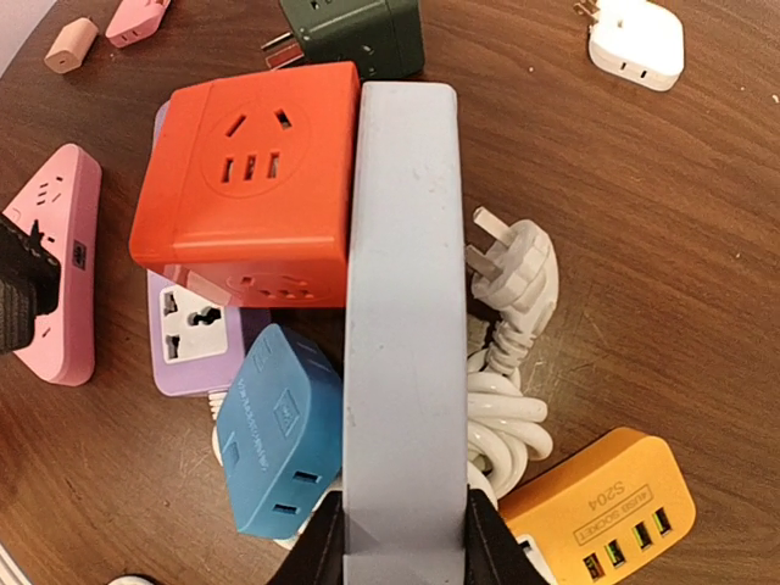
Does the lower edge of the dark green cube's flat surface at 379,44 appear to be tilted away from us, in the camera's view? yes
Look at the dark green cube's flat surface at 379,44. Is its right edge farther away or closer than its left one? farther away
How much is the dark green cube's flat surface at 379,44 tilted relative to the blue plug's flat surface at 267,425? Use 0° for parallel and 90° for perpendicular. 60°
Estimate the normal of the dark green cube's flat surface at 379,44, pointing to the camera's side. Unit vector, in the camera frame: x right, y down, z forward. x=0.38, y=0.89, z=-0.25
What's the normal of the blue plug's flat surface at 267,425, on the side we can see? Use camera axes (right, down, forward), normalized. x=-0.72, y=-0.41, z=-0.56
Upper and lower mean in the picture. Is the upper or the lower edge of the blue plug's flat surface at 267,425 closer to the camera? the lower edge
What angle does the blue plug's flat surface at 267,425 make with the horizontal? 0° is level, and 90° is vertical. 43°
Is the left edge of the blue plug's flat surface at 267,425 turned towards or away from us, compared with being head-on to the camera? away from us
